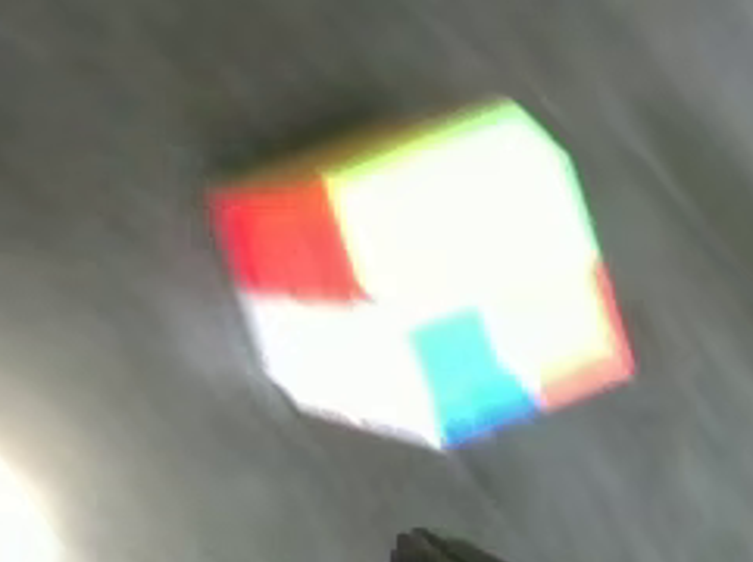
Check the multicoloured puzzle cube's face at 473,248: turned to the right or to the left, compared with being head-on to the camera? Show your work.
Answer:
Normal (right, down, forward): x=0.57, y=0.04, z=-0.82
Result: right
